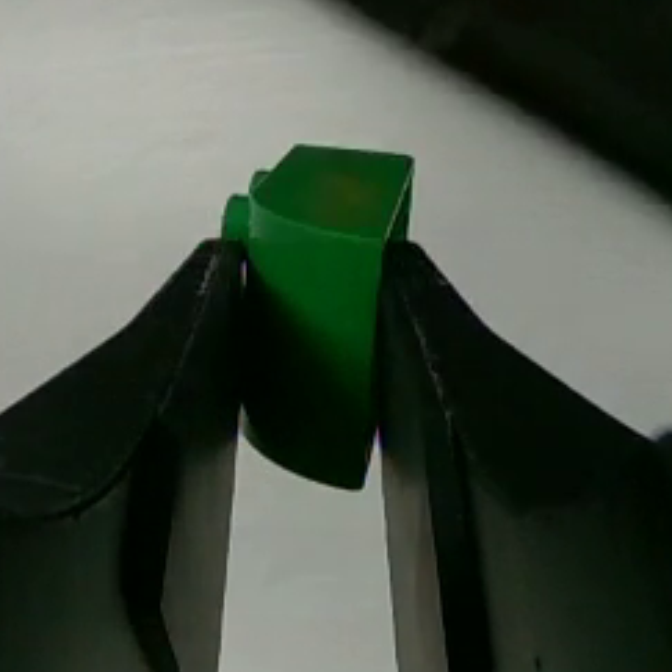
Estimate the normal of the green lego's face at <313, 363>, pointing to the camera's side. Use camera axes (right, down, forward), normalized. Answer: [-0.32, 0.45, -0.83]
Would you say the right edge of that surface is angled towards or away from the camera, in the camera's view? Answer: Towards the camera.
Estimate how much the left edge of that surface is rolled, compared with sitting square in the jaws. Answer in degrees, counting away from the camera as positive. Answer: 19
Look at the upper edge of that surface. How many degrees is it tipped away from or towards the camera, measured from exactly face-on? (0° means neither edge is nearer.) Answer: Towards the camera by 30 deg.
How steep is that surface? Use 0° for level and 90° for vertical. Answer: 26 deg.
